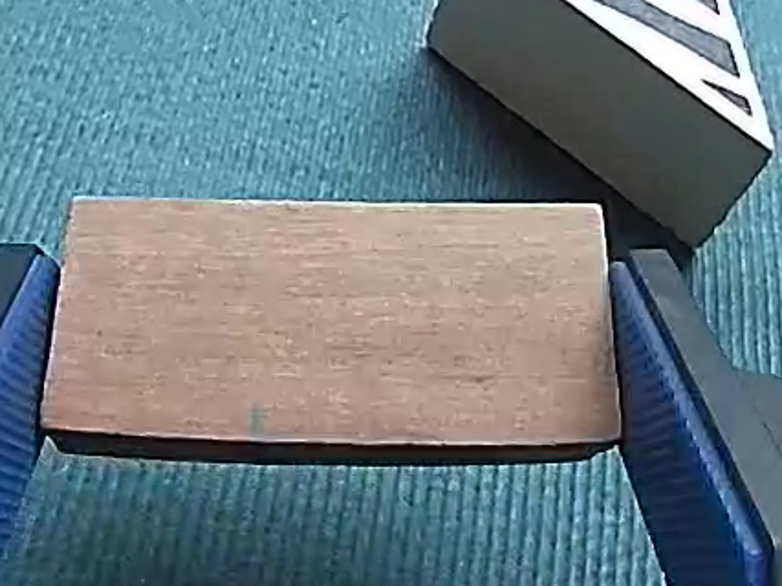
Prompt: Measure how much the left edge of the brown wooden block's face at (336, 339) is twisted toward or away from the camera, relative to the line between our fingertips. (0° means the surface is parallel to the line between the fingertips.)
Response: 0°

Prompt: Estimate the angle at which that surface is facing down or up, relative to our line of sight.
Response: up by 15°

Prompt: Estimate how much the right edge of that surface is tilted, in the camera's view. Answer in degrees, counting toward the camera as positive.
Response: -2

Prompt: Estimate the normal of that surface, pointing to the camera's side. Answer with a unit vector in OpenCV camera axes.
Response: [0.07, -0.30, -0.95]

